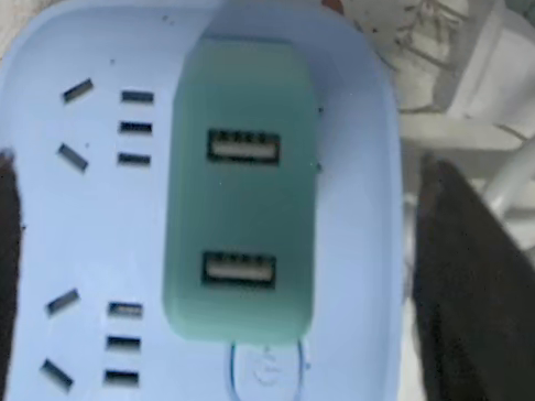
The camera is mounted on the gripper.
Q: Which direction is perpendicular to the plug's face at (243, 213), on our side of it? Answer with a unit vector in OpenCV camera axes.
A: x=0.07, y=0.16, z=-0.98
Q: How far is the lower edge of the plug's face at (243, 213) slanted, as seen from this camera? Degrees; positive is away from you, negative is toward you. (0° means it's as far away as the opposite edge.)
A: 10
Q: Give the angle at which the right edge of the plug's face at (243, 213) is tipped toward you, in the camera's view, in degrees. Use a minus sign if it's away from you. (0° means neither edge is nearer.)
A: -2
